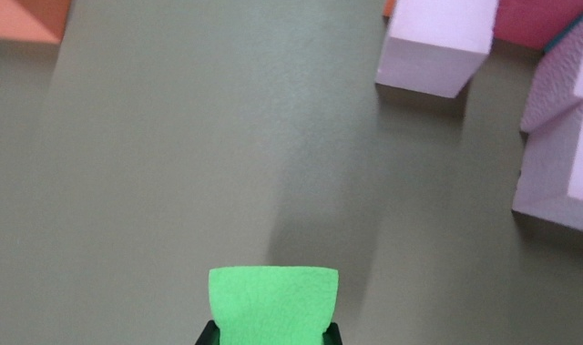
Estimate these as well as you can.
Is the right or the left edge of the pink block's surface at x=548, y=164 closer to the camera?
right
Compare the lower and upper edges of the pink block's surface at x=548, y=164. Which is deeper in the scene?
upper
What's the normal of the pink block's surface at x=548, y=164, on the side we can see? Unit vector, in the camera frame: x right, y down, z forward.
x=-0.96, y=-0.25, z=0.12
